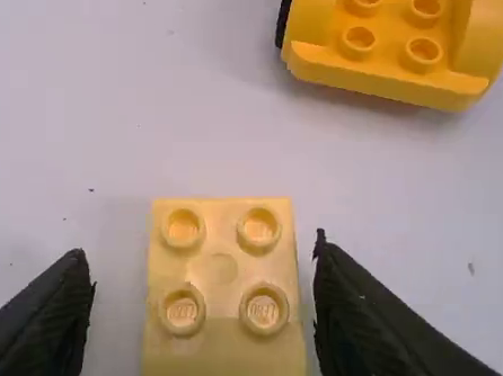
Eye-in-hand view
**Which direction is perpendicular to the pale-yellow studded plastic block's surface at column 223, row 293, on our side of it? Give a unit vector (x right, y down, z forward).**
(0.00, -0.34, -0.94)

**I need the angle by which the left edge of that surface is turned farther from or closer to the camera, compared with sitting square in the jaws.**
6 deg farther

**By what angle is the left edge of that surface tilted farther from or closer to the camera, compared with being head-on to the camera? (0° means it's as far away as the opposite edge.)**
3 deg farther

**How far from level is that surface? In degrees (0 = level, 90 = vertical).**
3 deg

